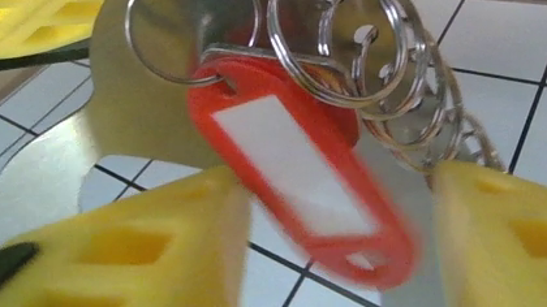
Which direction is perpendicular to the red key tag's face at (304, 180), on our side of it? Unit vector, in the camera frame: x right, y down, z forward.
[-0.15, 0.60, -0.79]
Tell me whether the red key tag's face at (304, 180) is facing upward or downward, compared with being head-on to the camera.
downward
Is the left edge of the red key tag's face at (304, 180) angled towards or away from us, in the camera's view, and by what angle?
away from us by 7°
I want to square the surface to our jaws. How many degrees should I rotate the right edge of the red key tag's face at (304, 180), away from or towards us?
turn it away from us by 3°
